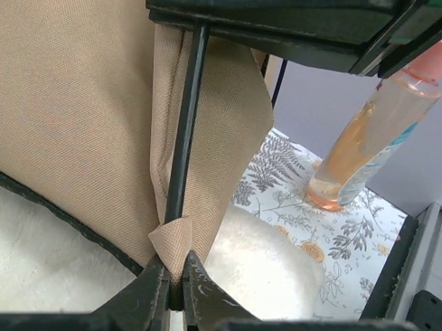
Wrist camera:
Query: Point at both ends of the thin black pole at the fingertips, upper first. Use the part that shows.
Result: x=202, y=22 and x=171, y=223
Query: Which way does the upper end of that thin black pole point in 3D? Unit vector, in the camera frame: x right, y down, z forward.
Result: (0.15, -0.98, 0.09)
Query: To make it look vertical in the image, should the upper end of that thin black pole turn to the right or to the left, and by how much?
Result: turn it 9 degrees to the left
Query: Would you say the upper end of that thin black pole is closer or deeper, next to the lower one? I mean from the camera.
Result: deeper
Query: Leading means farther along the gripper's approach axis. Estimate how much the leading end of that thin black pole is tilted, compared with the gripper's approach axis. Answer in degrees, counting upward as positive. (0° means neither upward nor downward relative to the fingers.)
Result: 44
